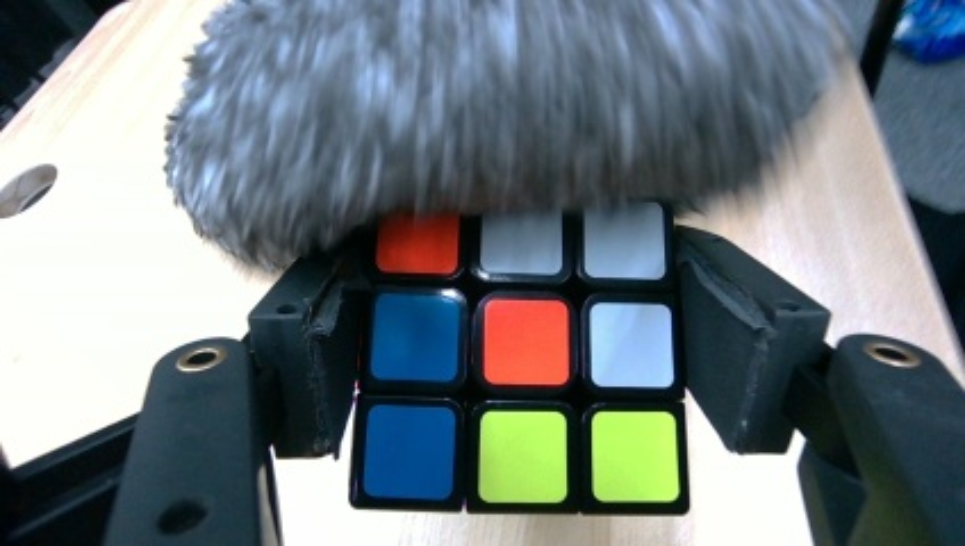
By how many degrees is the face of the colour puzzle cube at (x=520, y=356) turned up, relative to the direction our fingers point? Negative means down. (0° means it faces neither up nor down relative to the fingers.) 32
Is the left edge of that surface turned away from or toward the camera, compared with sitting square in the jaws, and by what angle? 1 degree away
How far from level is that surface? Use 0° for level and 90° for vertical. 22 degrees
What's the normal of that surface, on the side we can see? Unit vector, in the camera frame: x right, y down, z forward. x=-0.01, y=-0.25, z=-0.97
